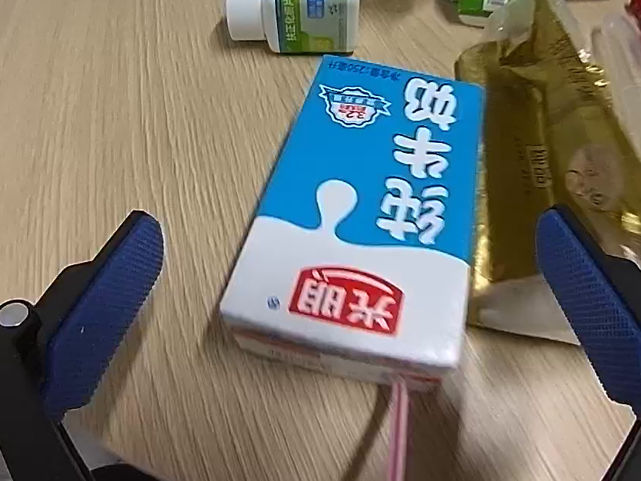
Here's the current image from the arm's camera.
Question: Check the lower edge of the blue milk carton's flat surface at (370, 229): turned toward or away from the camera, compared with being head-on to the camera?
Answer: Toward

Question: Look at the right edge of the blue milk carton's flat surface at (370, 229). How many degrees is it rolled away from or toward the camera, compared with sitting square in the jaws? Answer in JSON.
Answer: {"direction": "away", "degrees": 3}

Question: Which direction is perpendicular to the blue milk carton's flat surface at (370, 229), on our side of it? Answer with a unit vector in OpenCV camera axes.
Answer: (0.01, -0.46, -0.89)

